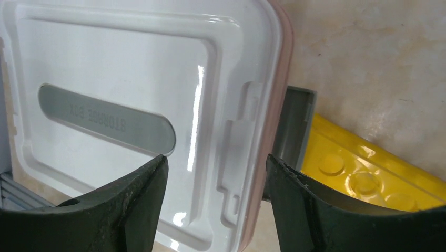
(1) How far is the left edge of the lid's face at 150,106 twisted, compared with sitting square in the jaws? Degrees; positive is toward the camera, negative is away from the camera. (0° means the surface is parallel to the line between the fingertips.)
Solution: -23
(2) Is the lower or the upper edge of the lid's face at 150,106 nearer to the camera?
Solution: Upper.
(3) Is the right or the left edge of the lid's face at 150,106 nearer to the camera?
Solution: Right.
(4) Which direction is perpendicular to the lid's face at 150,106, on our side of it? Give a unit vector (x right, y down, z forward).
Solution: (-0.38, 0.22, -0.90)
